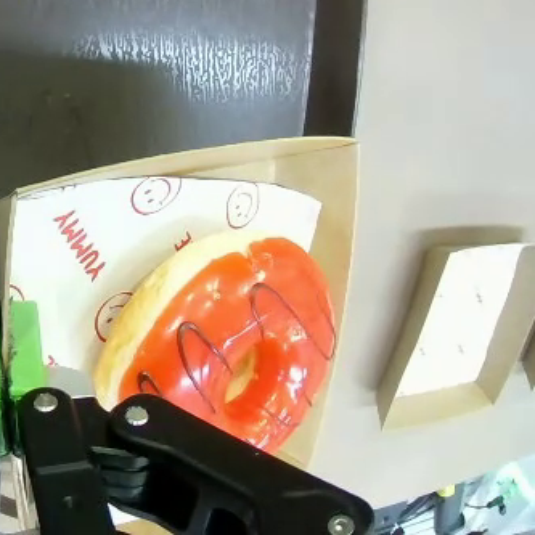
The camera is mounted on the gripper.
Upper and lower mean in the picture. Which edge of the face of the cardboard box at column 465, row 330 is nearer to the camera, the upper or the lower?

Upper

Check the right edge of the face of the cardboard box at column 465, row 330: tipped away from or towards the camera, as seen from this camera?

Away

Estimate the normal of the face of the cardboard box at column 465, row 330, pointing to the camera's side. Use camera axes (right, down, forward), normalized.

x=0.37, y=0.44, z=-0.82

